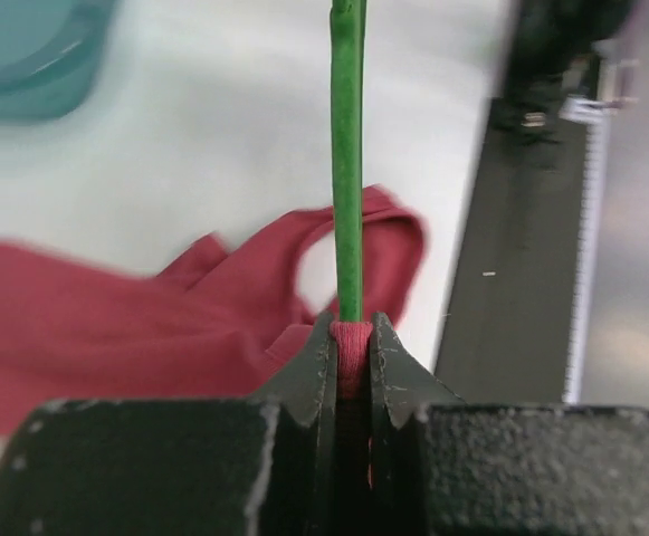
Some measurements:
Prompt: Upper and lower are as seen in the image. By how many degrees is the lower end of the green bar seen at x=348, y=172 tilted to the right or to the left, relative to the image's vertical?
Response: 0 degrees

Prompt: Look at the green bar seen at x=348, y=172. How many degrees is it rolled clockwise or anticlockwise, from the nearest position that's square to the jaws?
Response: Clockwise by 1 degree

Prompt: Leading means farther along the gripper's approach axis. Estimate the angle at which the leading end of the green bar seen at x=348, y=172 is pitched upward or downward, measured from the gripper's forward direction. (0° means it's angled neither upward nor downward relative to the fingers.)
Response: Upward by 47 degrees

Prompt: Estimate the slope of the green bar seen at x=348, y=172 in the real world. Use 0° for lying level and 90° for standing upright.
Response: 22 degrees

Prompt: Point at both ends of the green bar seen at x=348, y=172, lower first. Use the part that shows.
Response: x=348, y=321 and x=347, y=0

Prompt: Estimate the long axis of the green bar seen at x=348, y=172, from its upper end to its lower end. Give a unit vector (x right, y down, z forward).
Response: (0.01, 0.99, 0.12)

